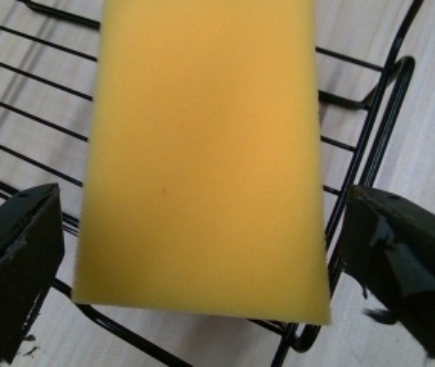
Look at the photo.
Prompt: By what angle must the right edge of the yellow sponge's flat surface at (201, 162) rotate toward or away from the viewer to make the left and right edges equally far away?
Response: Turn it 3° away from the viewer.

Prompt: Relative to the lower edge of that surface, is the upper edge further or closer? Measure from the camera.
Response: Further.

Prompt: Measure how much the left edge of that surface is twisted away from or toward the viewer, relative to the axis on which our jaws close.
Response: 7° away.

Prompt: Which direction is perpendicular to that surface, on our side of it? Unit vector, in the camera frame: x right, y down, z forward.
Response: [0.00, -0.19, -0.98]

